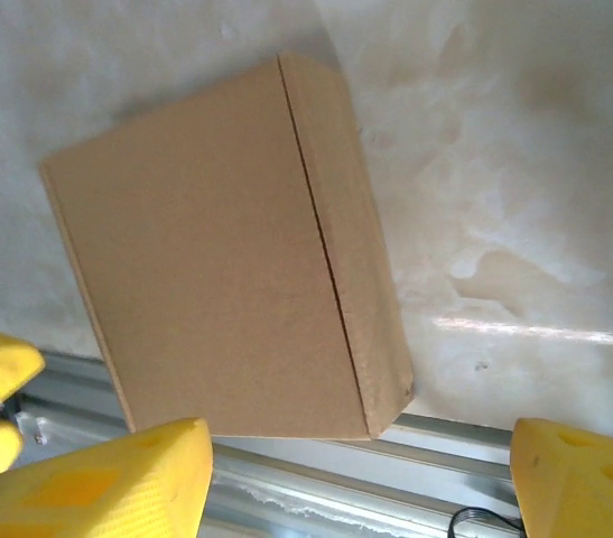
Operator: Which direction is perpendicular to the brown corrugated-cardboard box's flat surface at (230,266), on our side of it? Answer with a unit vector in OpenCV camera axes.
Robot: (-0.49, 0.23, -0.84)
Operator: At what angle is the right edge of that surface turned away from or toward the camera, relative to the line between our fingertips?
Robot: 23° toward the camera
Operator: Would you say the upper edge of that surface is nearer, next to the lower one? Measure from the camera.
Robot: yes
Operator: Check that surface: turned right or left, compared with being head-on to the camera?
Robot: left
